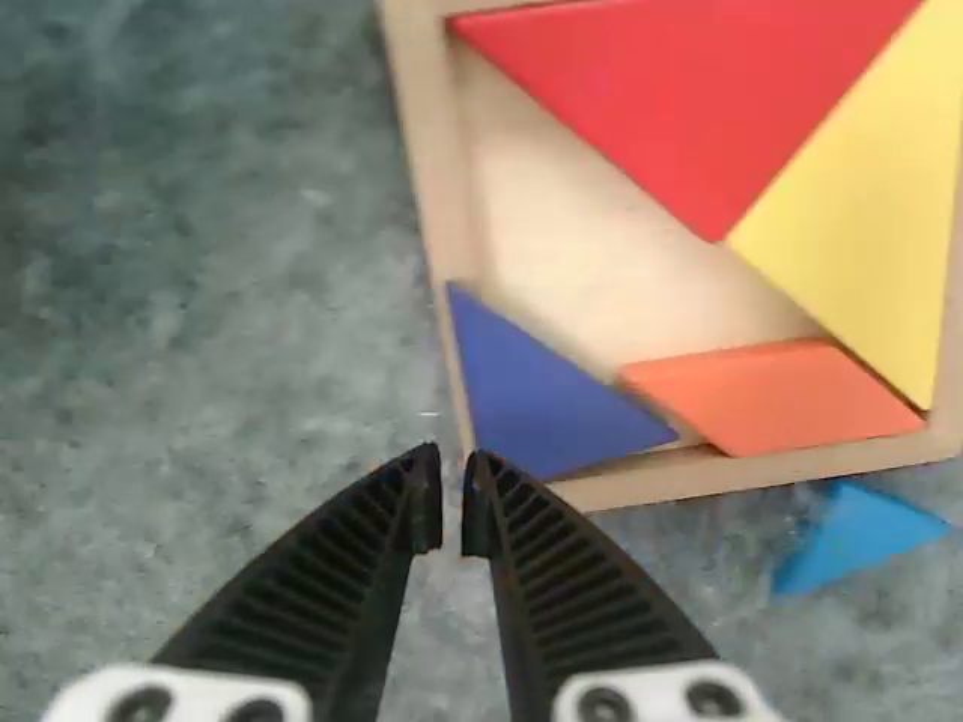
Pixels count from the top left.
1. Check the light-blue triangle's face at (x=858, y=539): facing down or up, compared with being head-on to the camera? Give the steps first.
Normal (right, down, forward): [-0.01, 0.31, -0.95]
Result: Down
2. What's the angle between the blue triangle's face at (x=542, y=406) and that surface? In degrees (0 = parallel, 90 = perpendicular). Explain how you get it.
Normal (right, down, forward): [0.09, 0.41, -0.91]
Other normal: [-0.01, 0.31, -0.95]
Result: 9°
